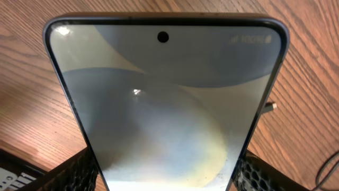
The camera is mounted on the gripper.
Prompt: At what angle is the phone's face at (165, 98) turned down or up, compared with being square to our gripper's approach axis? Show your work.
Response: Normal (right, down, forward): [-0.04, 0.55, -0.84]
Fingers: [0.01, -0.44, 0.90]
Result: 7° down

